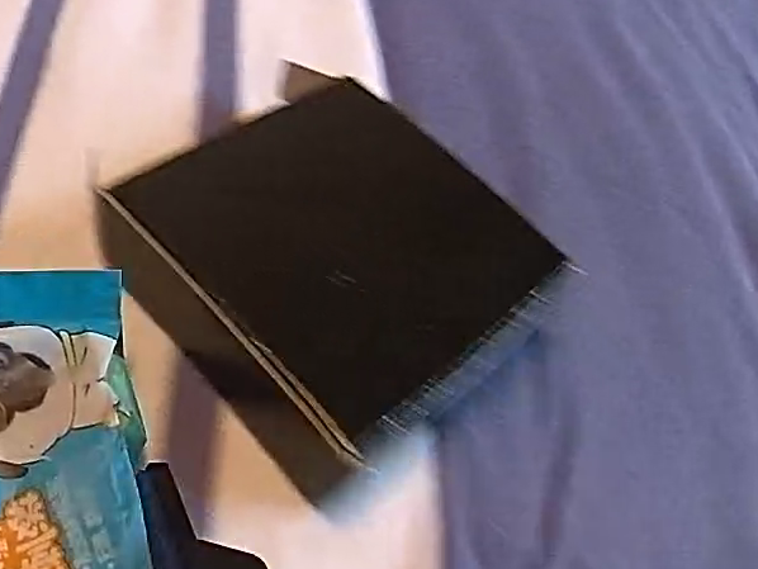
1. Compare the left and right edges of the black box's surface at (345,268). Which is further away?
Right.
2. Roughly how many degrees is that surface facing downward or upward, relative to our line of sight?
Up by 39 deg.
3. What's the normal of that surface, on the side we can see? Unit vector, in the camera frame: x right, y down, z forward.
x=0.25, y=-0.60, z=-0.76
